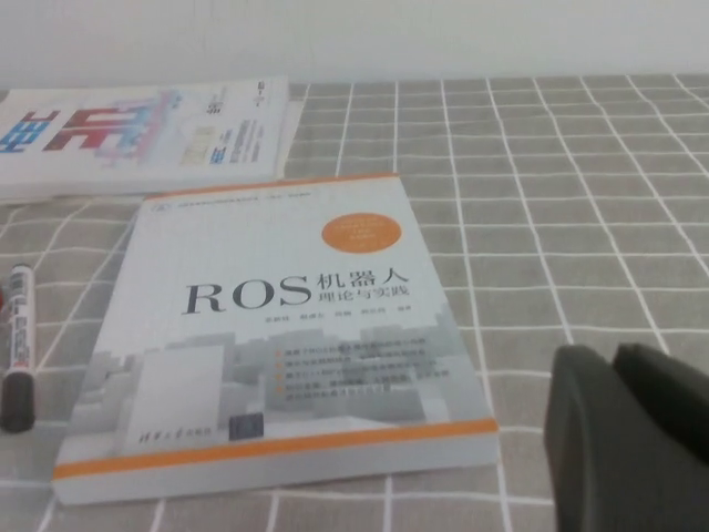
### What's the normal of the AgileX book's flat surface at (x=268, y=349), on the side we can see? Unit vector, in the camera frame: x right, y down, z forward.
[-0.04, -0.83, -0.55]

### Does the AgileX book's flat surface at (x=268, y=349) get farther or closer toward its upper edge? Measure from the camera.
Farther

